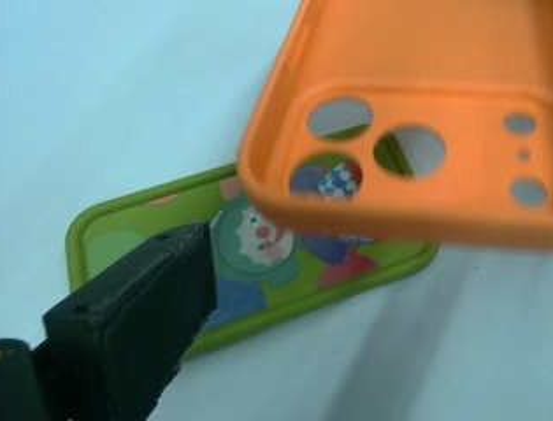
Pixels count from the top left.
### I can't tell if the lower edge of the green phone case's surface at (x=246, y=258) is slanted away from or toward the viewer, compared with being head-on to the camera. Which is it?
Toward.

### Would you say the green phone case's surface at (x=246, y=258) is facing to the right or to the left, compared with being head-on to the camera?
Left.

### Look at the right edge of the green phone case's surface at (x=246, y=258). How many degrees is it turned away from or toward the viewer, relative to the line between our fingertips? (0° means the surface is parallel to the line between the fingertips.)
Away by 3 degrees.

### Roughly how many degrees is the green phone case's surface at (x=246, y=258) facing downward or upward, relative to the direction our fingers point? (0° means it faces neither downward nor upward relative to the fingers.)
Up by 40 degrees.

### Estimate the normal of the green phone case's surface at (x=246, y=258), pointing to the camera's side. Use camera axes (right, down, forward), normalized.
x=-0.16, y=-0.38, z=-0.91

